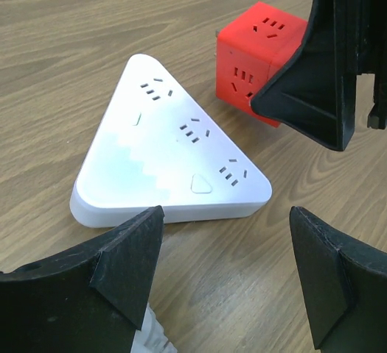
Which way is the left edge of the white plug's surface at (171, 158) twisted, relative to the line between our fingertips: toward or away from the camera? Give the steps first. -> Normal (right, down, forward): [0.36, -0.47, -0.81]
Line between the fingertips: [0.99, -0.01, -0.16]
Result: toward the camera
